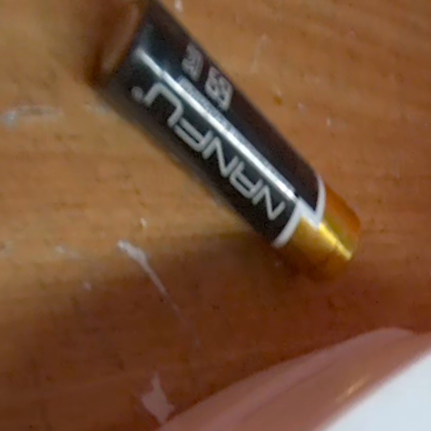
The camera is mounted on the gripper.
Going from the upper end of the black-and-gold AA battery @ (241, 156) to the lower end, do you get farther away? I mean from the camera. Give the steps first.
Ends: lower (347, 262); upper (115, 30)
Axis, upper to lower (right, down, forward): (0.74, 0.55, 0.38)
Result: Yes
